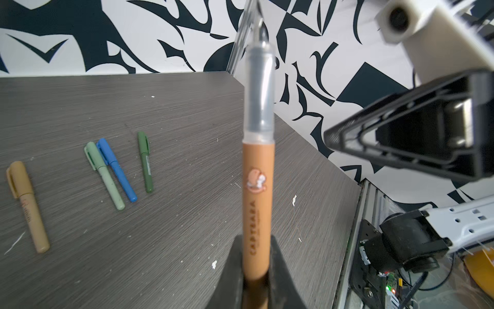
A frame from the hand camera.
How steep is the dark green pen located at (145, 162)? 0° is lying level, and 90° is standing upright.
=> 1 degree
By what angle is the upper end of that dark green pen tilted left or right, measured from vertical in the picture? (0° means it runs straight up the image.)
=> left by 7 degrees
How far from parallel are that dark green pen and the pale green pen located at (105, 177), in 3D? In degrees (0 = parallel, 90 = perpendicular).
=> 20 degrees
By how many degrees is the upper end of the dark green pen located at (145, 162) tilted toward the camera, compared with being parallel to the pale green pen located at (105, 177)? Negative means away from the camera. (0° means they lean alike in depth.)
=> -3
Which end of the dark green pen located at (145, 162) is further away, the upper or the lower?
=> upper
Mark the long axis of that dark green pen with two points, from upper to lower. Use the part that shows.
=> (142, 131) and (149, 192)
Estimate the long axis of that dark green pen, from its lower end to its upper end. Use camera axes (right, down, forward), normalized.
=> [-0.41, -0.76, 0.51]
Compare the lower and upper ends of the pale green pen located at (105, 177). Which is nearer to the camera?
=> lower
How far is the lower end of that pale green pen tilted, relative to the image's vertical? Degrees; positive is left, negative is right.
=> -29
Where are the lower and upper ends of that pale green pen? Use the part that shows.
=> (123, 209) and (86, 142)
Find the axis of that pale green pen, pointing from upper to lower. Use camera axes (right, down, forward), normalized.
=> [0.67, 0.67, -0.30]
